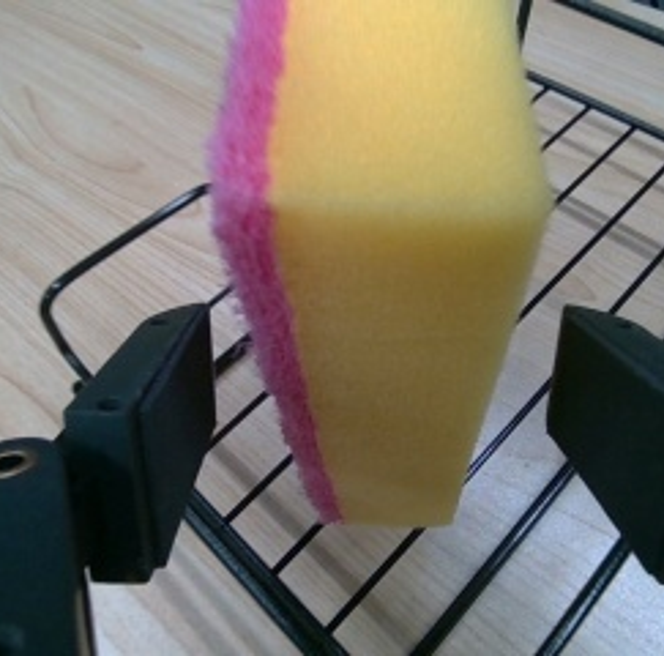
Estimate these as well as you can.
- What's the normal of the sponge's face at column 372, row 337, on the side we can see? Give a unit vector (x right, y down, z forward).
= [-0.11, 0.84, -0.54]
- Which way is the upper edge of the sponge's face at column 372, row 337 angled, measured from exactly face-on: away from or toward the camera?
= Toward the camera.
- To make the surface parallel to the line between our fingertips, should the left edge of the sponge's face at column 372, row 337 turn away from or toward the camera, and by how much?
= Turn it 6 degrees toward the camera.
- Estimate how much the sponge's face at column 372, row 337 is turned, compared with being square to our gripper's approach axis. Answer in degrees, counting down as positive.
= 39
